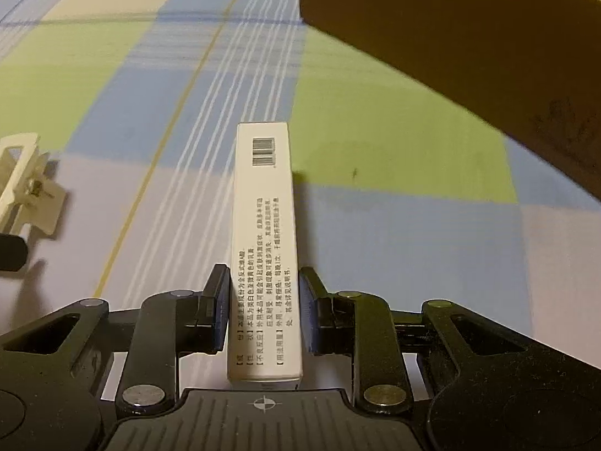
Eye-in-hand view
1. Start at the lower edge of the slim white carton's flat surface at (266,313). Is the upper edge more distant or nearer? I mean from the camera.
more distant
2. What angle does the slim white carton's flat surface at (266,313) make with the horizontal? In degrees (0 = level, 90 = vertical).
5 degrees
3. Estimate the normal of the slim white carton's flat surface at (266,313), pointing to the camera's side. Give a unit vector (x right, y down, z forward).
(0.02, -0.60, -0.80)
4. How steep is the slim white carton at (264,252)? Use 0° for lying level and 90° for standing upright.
3 degrees
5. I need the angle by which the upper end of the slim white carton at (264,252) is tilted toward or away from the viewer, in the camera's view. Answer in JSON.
{"direction": "away", "degrees": 35}
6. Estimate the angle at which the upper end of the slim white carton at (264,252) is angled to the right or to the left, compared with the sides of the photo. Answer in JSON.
{"direction": "left", "degrees": 1}
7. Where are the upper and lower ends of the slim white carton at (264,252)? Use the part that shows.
(262,122) and (267,382)
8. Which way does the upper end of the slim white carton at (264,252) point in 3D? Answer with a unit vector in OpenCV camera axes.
(-0.07, -0.82, 0.57)
